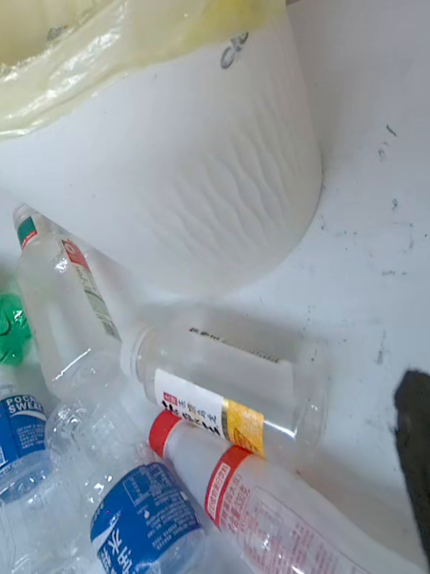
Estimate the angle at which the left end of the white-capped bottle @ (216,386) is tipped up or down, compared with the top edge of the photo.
24 deg up
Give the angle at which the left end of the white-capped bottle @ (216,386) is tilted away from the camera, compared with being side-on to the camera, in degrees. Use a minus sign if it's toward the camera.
24
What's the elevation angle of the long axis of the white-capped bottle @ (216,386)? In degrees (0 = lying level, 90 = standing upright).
1 deg
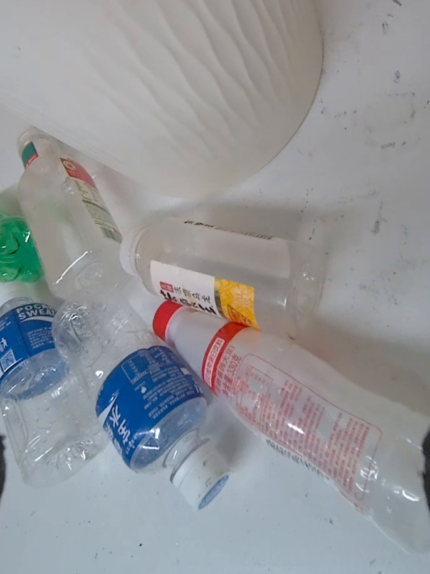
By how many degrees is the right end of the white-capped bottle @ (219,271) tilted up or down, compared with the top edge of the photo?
18 deg down
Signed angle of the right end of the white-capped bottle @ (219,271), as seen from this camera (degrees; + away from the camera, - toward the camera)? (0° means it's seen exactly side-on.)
-31
